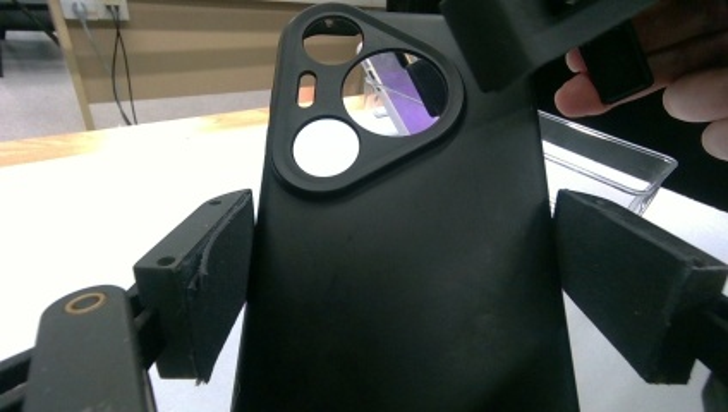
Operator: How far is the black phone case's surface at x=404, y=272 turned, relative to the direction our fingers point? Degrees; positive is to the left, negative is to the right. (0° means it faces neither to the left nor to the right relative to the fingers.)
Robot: 0
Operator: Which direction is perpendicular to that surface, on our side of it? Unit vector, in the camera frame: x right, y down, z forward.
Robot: (0.00, -0.29, -0.96)
